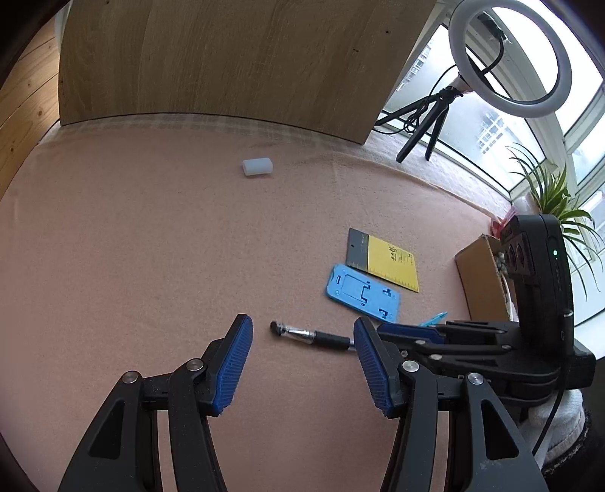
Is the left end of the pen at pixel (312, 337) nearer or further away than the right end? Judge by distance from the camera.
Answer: Nearer
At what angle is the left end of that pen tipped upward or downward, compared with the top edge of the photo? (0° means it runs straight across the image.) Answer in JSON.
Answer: {"direction": "up", "degrees": 13}
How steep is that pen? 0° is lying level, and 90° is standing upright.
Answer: 2 deg
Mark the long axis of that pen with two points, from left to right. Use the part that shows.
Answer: (269, 326) and (355, 346)
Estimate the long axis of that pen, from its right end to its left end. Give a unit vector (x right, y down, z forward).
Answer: x=-0.94, y=-0.31, z=-0.15
